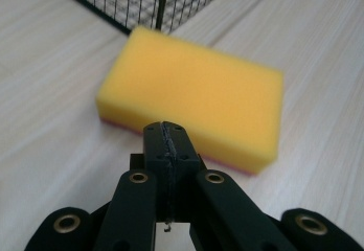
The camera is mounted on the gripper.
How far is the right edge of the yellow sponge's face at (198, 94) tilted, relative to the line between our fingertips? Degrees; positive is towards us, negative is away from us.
-3
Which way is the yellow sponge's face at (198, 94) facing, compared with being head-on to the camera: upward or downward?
Up
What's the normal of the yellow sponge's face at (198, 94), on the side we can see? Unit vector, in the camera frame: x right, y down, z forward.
x=0.21, y=-0.45, z=-0.87
